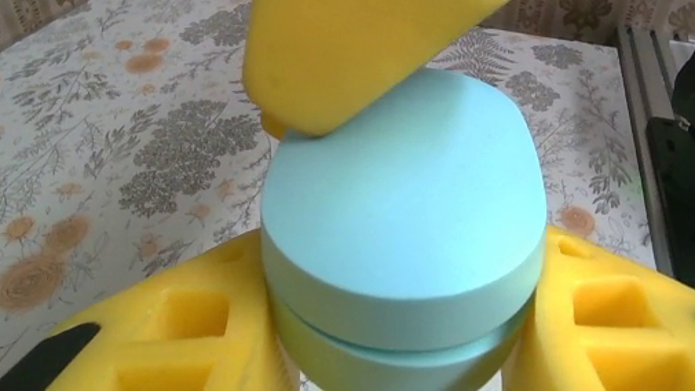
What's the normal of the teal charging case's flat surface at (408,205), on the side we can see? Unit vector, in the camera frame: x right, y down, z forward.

(-0.05, -0.69, -0.73)

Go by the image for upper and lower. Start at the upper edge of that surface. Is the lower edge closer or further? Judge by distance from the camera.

closer

